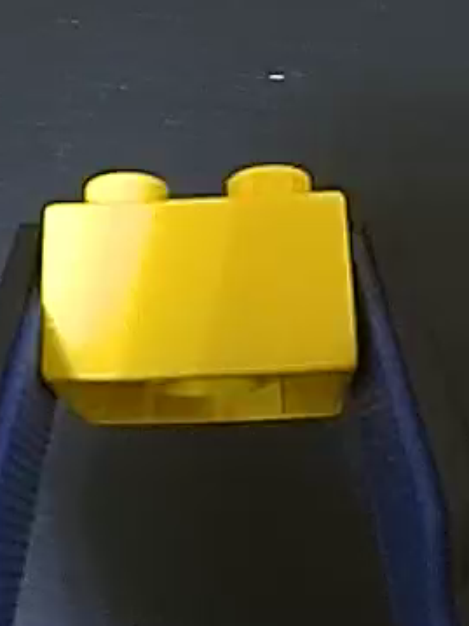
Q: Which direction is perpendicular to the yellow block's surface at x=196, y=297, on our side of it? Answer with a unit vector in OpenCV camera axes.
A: [-0.08, -0.23, -0.97]
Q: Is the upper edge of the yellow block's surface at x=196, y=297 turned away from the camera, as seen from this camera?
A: Yes
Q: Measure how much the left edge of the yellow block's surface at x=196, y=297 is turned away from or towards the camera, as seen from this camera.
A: 6 degrees away from the camera
